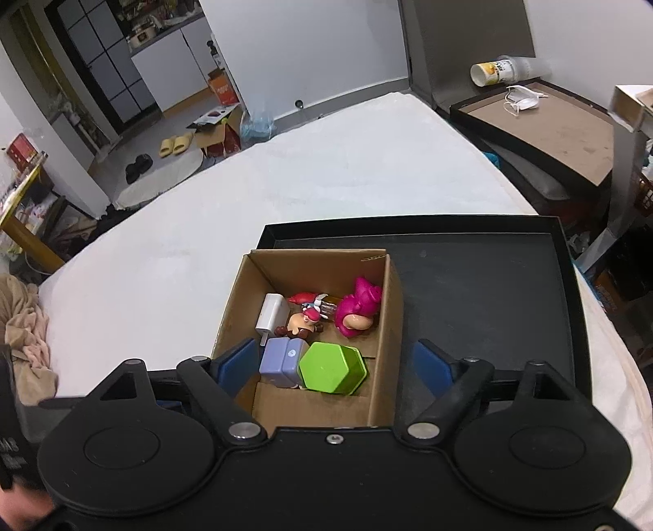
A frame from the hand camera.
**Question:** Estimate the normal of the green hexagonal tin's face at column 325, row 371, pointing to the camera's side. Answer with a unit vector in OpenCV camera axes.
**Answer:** x=-0.37, y=-0.37, z=-0.85

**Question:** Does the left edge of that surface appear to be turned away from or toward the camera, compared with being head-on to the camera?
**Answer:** Away.

